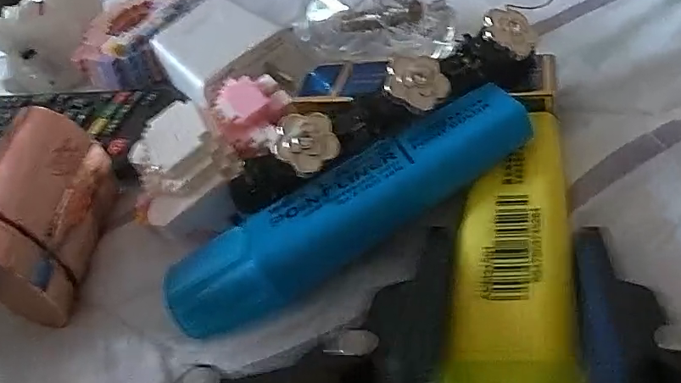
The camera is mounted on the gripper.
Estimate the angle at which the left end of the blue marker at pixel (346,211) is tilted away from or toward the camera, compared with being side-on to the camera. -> 3° away
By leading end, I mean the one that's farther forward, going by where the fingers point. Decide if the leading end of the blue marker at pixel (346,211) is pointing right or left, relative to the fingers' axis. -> right
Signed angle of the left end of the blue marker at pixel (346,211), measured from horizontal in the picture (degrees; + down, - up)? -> 31
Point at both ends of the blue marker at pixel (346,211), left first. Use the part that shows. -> (172,315) and (523,105)
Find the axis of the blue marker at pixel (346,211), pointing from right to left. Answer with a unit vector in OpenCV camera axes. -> (-0.86, 0.51, 0.03)
